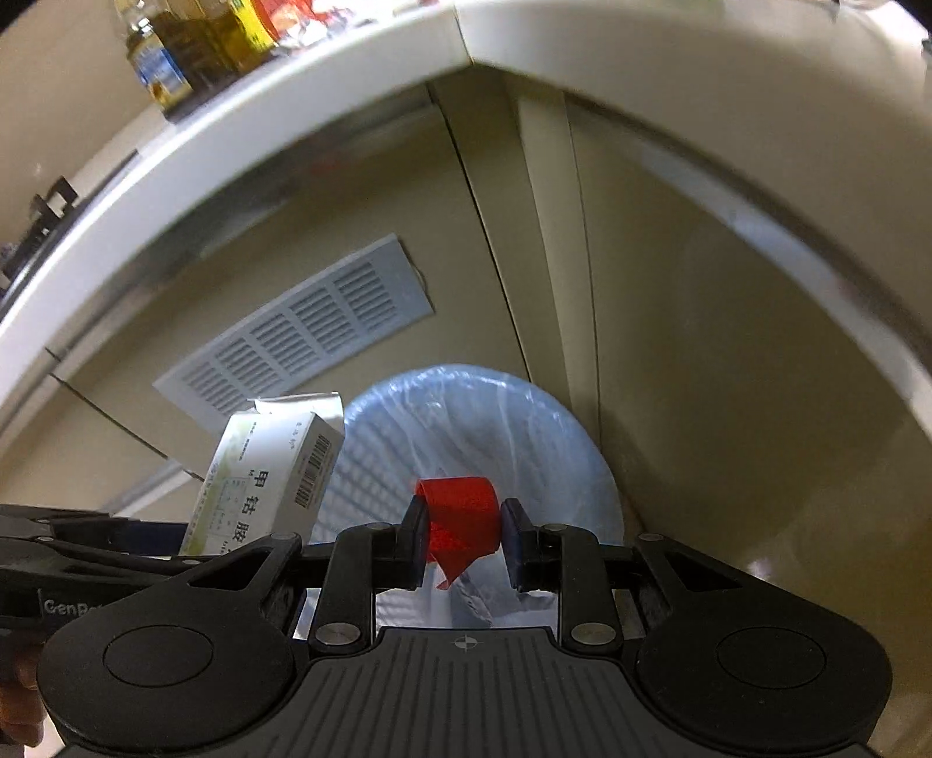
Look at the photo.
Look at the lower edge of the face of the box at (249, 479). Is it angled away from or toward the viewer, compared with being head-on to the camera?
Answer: Toward.
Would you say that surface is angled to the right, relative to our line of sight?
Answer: No.
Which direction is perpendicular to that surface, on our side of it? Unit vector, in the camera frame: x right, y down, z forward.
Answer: (-0.32, -0.62, -0.71)
